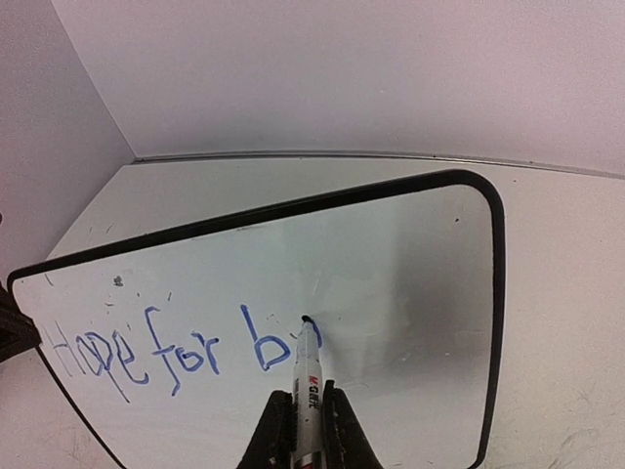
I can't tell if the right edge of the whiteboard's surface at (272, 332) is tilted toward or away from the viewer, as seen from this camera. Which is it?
Toward
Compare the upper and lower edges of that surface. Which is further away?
Lower
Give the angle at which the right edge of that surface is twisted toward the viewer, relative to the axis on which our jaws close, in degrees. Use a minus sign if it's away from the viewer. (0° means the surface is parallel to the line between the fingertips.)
7
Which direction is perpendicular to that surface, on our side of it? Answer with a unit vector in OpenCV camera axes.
x=-0.10, y=0.30, z=-0.95
